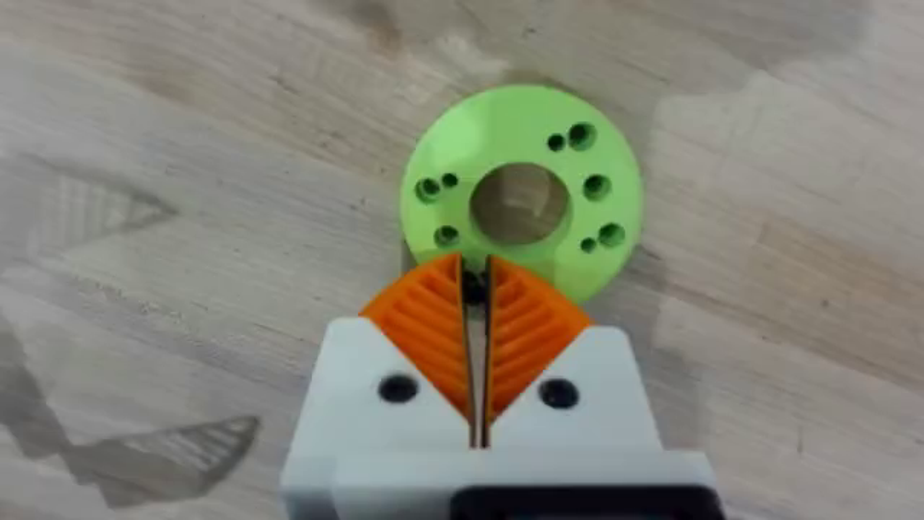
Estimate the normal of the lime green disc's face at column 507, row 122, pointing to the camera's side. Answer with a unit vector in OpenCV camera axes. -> x=-0.06, y=0.33, z=-0.94
